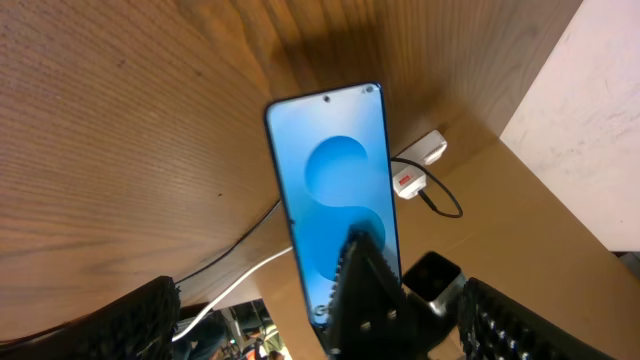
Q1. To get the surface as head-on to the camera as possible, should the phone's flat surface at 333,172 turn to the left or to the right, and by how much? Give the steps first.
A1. Normal (right, down, forward): x=0.31, y=0.31, z=-0.90
Result: turn it 21 deg left

